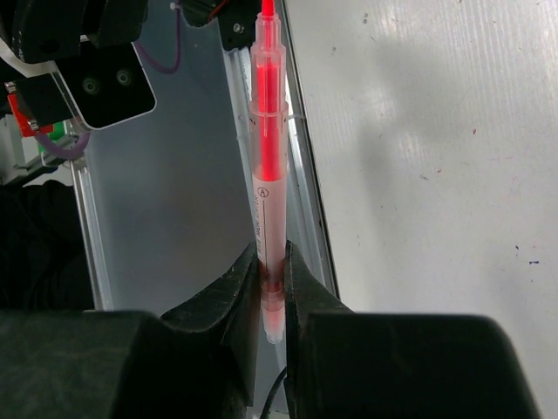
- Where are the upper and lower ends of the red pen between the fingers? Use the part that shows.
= x=266, y=0 and x=273, y=343
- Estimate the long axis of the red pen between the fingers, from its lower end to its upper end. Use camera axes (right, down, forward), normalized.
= [0.00, -0.72, -0.69]
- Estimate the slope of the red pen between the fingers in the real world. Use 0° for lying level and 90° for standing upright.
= 28°.
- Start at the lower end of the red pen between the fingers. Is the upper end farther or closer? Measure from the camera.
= Closer.
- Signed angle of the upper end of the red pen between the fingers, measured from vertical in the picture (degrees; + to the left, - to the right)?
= 1
